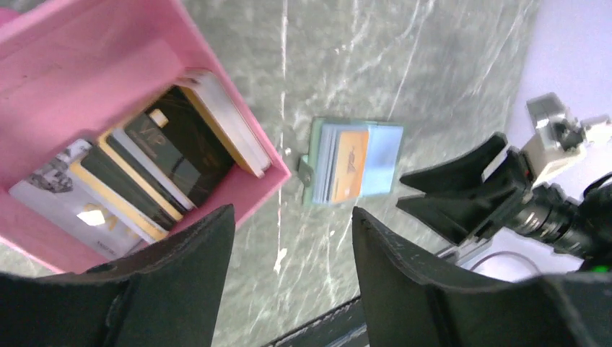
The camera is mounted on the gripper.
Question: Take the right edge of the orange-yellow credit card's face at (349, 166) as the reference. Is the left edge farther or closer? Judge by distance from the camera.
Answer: Closer.

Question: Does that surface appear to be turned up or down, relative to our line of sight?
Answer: Down.

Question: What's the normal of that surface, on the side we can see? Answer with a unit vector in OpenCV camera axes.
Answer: [0.69, 0.26, -0.68]

